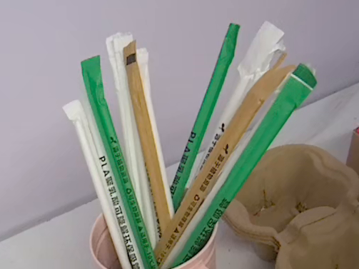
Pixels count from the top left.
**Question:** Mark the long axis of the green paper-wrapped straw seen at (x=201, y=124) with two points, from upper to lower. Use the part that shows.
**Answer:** (x=238, y=24) and (x=169, y=210)

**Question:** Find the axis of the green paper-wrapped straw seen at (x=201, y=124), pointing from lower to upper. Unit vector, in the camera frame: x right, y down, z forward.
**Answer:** x=0.31, y=-0.92, z=-0.23

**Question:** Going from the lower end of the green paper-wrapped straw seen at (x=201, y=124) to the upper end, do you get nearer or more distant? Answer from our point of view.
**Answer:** Nearer.

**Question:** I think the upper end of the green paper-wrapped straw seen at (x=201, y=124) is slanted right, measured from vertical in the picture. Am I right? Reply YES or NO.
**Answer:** YES

